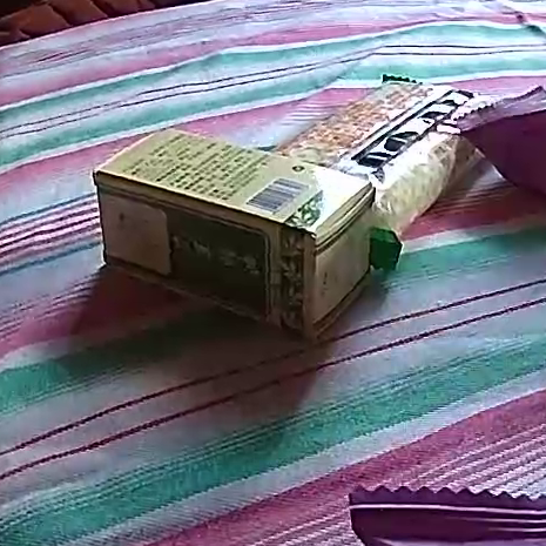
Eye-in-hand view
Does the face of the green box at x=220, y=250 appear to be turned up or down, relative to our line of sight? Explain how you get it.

Normal (right, down, forward): (-0.52, 0.47, -0.71)
Result: Down.

